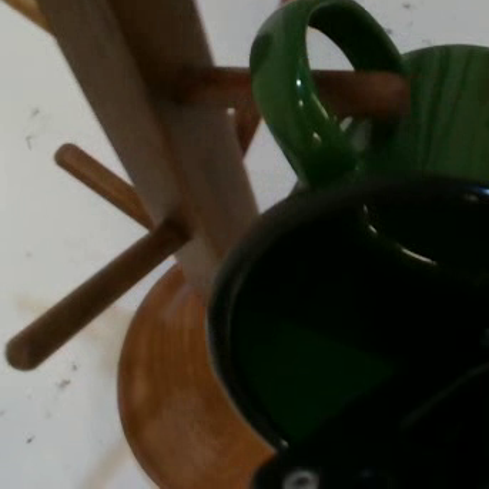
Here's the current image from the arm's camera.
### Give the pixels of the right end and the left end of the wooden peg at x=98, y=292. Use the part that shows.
x=179, y=226 and x=10, y=364

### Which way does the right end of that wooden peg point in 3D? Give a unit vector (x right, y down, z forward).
(0.53, -0.51, 0.67)

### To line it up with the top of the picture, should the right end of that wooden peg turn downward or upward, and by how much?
turn it 39° downward

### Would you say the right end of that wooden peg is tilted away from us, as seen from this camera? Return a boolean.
true

